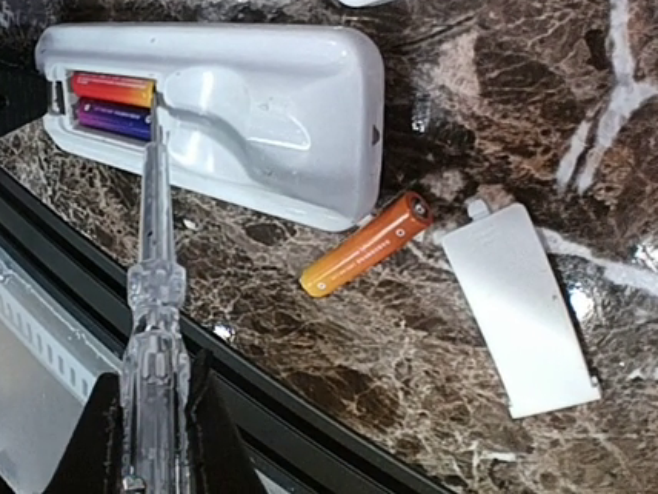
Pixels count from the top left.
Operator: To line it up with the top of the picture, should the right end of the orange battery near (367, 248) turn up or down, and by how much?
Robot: Turn it 35 degrees down
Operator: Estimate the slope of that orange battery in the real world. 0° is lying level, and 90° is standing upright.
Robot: 1 degree
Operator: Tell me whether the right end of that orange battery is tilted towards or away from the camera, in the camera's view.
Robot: Towards the camera
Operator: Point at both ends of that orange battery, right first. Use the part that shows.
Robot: (427, 204) and (305, 290)
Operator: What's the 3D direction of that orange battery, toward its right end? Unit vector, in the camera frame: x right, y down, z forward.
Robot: [0.66, -0.47, -0.59]
